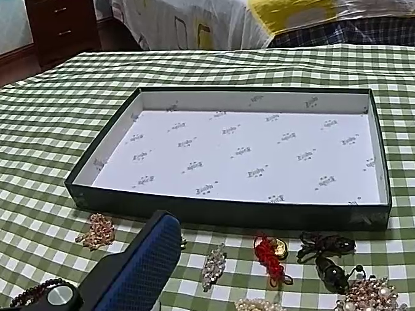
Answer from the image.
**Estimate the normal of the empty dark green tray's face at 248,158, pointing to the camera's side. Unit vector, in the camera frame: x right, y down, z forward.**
[-0.17, -0.78, -0.61]

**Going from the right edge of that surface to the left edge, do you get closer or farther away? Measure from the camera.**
Farther away

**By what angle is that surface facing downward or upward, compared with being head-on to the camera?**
51 deg upward

